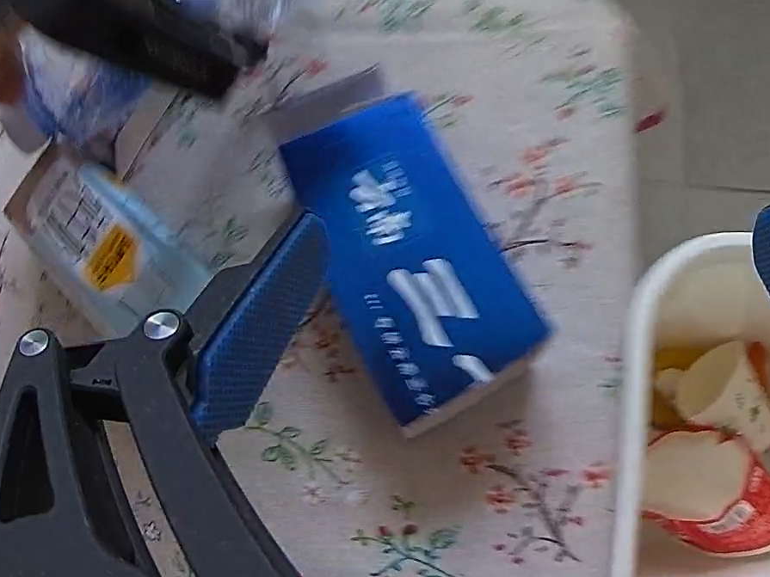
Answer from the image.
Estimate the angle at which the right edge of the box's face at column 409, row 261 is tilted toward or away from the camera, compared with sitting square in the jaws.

Away by 5 degrees

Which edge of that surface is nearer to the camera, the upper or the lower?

Lower

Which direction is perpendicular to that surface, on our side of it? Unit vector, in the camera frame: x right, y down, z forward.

(-0.19, -0.20, -0.96)

